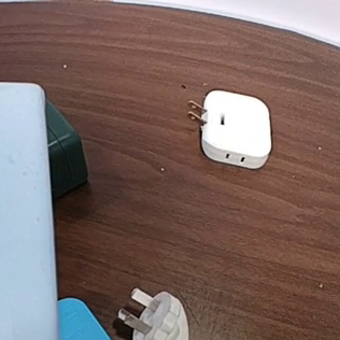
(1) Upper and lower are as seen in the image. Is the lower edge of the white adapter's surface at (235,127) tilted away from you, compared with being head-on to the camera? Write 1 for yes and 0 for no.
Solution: 0
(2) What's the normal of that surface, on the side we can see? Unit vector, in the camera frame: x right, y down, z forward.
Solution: [0.05, -0.55, -0.83]
